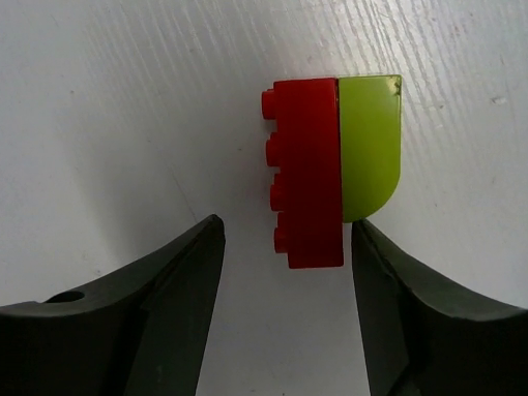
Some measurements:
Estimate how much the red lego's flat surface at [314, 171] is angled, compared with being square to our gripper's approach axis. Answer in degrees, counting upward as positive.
37
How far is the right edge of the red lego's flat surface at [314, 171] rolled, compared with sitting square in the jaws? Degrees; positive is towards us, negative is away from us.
1
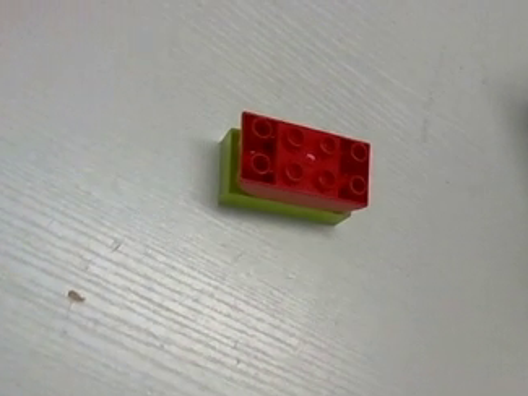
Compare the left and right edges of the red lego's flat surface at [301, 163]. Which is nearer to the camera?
The left edge
